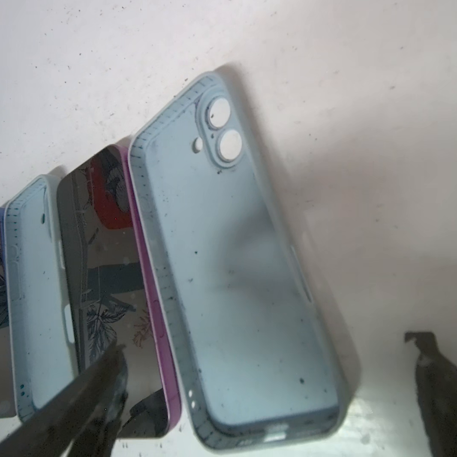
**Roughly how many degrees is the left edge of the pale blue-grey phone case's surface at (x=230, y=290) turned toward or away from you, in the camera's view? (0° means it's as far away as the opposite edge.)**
Away by 36°.

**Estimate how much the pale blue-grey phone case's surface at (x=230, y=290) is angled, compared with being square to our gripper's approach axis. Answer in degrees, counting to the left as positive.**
32

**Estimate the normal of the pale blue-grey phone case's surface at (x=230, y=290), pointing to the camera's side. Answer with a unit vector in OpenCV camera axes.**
x=-0.58, y=0.02, z=-0.81

